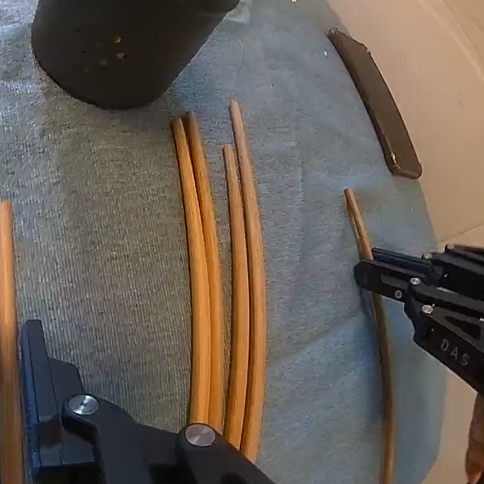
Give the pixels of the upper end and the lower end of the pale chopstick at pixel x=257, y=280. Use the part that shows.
x=231, y=101 and x=246, y=461
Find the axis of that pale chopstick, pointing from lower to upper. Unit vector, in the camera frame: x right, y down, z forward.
x=-0.08, y=-0.95, z=0.31
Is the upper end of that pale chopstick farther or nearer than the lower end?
farther
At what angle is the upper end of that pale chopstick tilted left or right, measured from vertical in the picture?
2 degrees left
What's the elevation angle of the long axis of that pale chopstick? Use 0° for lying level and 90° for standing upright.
2 degrees
